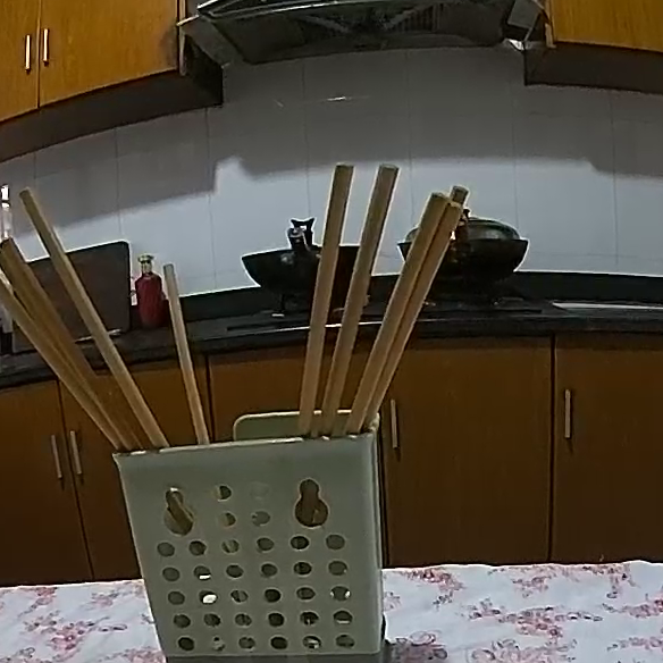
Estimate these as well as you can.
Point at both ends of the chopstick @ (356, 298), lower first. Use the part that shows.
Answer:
(325, 433) and (390, 165)
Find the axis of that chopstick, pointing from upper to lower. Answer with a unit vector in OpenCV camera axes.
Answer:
x=-0.19, y=0.90, z=0.38
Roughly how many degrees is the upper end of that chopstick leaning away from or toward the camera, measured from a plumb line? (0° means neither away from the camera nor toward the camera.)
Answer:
20 degrees toward the camera
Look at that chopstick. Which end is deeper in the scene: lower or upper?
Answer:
The lower end
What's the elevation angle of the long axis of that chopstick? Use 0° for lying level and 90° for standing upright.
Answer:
66 degrees
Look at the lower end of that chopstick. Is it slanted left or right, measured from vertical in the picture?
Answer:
Left
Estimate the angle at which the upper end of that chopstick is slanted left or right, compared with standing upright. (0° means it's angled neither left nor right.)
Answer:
16 degrees right
